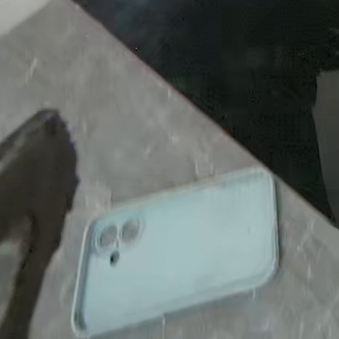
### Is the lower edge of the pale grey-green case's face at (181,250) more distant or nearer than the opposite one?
Nearer.

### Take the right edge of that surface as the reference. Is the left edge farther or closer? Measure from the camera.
Farther.

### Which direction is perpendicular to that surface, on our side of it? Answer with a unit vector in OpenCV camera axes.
x=-0.39, y=-0.42, z=-0.82

